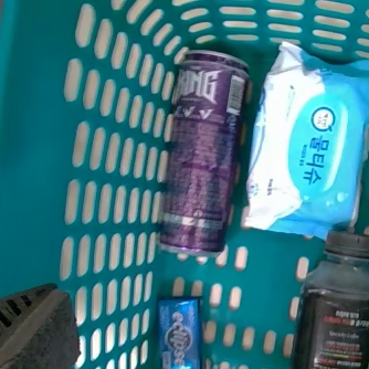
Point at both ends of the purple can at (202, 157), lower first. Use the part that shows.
(192, 254) and (214, 52)
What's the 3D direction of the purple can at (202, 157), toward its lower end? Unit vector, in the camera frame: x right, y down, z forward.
x=-0.12, y=0.99, z=0.01
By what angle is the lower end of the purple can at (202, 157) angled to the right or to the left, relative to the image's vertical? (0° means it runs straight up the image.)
6 degrees left
